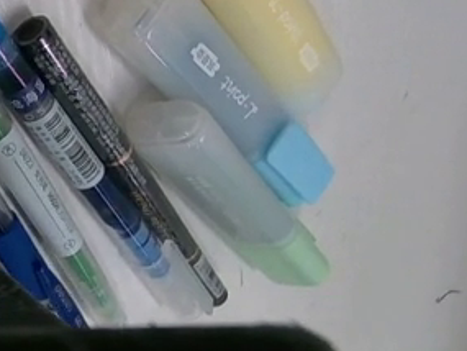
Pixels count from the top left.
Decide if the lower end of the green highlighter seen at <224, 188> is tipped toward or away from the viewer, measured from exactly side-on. away
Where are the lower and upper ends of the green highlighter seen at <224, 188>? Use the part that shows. <310, 287> and <145, 99>
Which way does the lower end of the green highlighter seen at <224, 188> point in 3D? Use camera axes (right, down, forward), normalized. x=0.35, y=0.46, z=0.81
